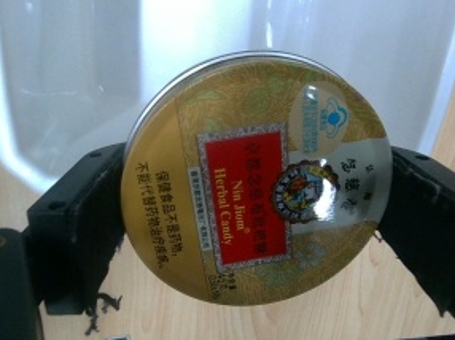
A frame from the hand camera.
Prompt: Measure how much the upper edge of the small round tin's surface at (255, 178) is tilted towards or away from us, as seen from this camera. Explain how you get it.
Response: Normal (right, down, forward): x=0.12, y=0.41, z=-0.91
Result: Towards by 26 deg

